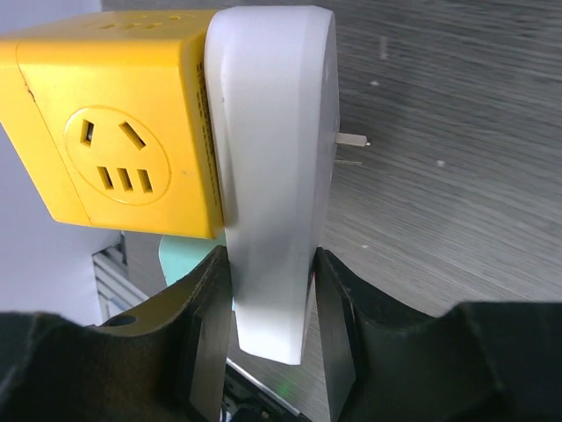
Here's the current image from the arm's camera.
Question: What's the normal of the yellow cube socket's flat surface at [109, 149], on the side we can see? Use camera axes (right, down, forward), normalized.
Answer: x=-0.14, y=0.57, z=-0.81

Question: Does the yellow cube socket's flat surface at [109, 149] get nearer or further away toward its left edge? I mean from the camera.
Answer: further away

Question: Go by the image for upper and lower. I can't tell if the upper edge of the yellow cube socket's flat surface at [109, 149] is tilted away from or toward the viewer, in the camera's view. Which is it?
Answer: toward

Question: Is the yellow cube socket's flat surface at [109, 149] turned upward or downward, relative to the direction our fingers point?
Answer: up

